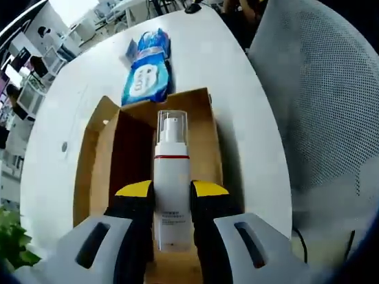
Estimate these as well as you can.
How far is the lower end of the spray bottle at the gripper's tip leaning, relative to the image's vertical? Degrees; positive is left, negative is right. -1
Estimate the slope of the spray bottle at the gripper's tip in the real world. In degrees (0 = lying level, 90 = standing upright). 1°
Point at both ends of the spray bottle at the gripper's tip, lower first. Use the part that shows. (174, 251) and (170, 110)
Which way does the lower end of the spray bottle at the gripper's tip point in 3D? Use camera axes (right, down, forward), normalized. [0.07, 0.94, -0.34]
